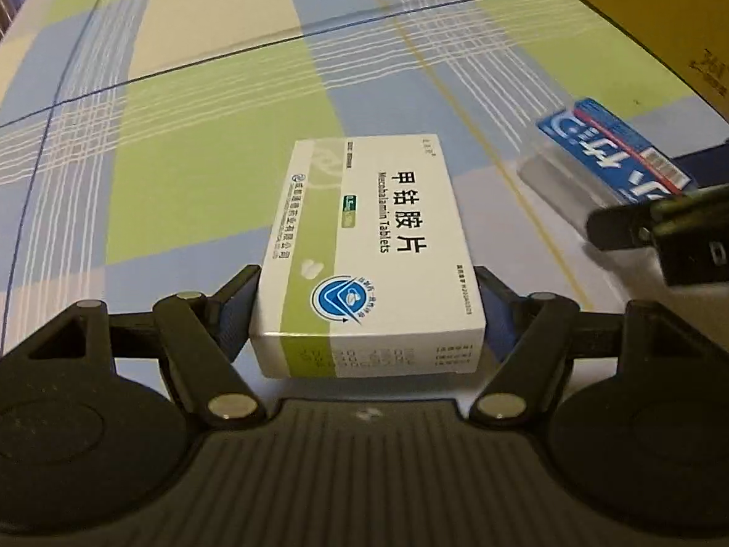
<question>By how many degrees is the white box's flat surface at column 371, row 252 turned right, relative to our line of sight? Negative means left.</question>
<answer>-1</answer>
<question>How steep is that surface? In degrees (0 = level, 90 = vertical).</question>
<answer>12°</answer>
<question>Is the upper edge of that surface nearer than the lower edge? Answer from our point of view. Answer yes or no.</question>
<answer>No</answer>
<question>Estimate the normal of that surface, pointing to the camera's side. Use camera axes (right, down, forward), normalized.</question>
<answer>[-0.02, -0.62, -0.78]</answer>
